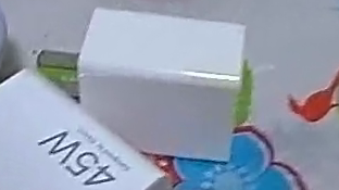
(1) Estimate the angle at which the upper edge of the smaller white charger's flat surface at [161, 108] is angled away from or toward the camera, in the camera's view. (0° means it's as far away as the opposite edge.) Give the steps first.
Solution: Normal (right, down, forward): x=-0.08, y=0.68, z=-0.73
Result: Toward the camera by 44°.
